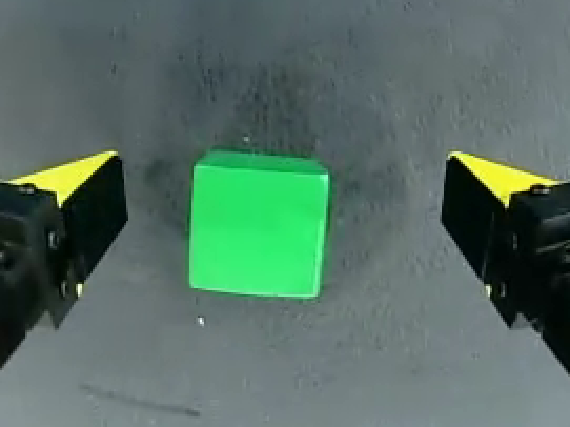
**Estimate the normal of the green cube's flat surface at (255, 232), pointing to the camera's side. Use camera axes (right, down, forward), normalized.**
x=0.02, y=0.23, z=-0.97

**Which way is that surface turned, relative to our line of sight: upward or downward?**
Downward.

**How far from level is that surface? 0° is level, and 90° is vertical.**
2 degrees.

